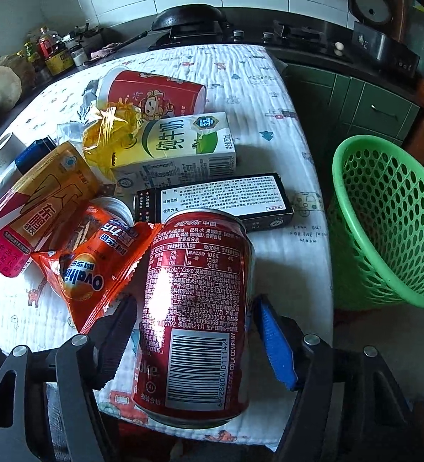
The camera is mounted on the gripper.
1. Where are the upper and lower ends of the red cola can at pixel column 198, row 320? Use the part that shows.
column 205, row 208 and column 189, row 429
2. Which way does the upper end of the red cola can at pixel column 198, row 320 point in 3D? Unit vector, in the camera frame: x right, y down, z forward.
x=0.03, y=-0.87, z=0.49
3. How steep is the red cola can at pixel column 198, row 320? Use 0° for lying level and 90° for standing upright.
1°
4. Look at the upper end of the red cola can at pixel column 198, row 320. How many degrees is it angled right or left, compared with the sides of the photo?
right by 4°
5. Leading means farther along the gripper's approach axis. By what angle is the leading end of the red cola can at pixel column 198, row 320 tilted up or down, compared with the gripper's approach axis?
up by 49°
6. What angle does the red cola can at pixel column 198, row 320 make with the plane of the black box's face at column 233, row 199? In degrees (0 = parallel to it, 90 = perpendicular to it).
0°
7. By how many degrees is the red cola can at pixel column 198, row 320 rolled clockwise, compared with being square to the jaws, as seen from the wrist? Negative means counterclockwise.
5
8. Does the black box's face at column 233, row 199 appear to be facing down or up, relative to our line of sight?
up
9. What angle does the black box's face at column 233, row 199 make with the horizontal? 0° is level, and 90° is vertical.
2°
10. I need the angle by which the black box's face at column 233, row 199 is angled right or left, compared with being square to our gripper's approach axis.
left by 13°
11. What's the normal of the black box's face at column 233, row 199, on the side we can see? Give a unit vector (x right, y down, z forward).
x=-0.08, y=-0.48, z=-0.87
